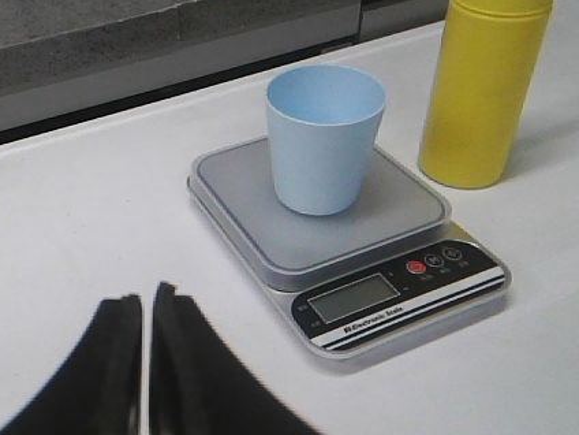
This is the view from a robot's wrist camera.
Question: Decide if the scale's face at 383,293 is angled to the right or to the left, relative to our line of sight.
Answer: Right.

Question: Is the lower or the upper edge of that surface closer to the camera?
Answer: Lower.

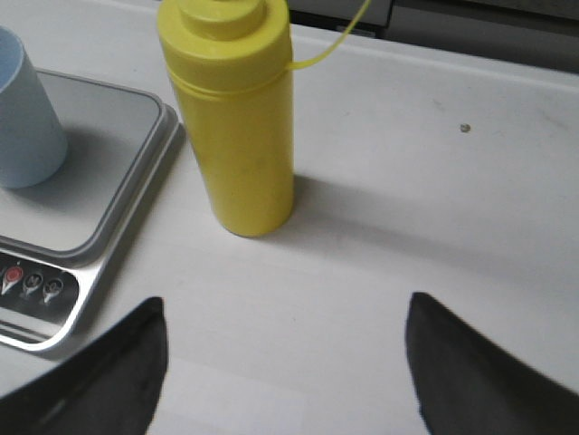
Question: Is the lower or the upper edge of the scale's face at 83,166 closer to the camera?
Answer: Lower.

